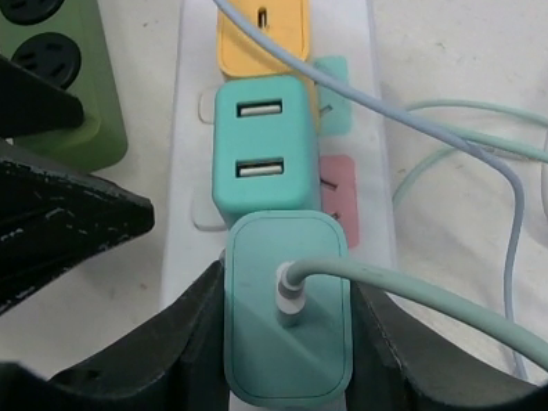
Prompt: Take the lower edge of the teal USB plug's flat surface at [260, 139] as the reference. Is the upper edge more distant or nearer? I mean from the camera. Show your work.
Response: Normal (right, down, forward): (-0.11, -0.39, -0.91)
Result: more distant

